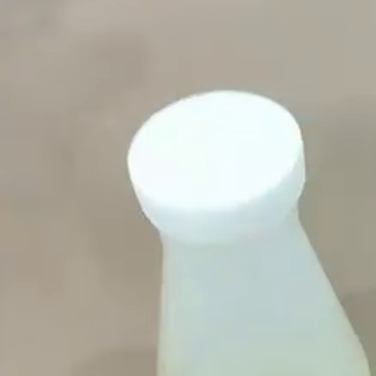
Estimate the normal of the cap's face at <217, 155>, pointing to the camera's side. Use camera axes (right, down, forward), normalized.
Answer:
x=-0.19, y=-0.68, z=-0.70
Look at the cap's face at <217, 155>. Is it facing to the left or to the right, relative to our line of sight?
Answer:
left
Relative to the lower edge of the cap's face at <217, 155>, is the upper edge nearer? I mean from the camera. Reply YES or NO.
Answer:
NO
